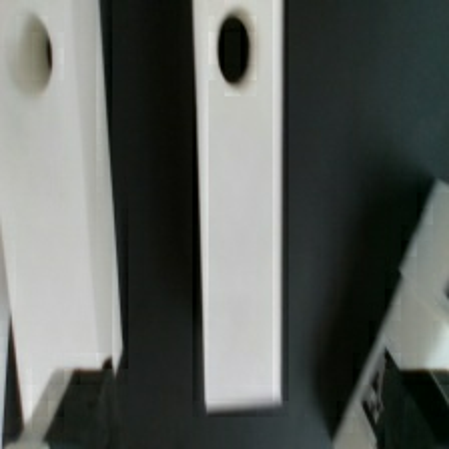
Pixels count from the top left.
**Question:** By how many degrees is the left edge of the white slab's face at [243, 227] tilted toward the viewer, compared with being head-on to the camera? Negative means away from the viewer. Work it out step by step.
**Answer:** Normal (right, down, forward): [0.07, 0.23, -0.97]
Result: 8

